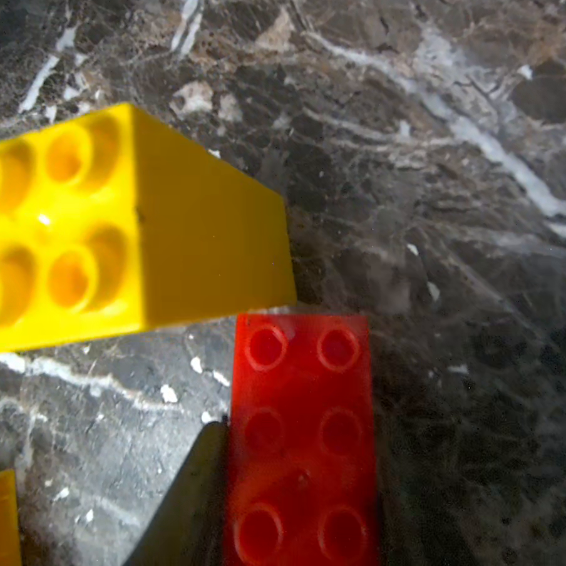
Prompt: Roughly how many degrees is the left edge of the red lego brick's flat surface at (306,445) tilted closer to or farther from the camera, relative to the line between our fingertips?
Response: 0°.

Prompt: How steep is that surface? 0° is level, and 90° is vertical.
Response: 26°.

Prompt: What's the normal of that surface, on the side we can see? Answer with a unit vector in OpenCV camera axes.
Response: x=-0.02, y=-0.34, z=-0.94

